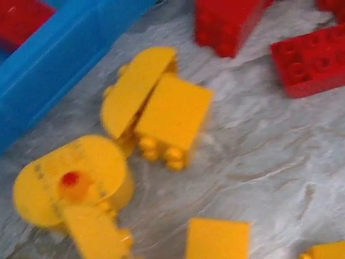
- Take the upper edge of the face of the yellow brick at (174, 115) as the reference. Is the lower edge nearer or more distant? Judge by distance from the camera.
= Nearer
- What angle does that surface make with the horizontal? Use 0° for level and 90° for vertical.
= 2 deg
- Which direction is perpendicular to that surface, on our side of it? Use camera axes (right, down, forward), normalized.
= (-0.01, -0.42, -0.91)
